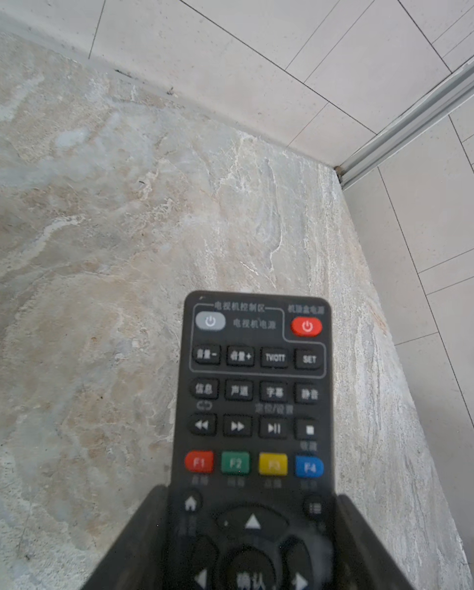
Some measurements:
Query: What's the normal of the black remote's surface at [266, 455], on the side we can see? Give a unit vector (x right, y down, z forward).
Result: [0.04, -0.32, -0.95]
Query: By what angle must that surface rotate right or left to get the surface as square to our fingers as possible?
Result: turn it 4 degrees left
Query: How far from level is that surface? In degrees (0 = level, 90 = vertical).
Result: 36 degrees
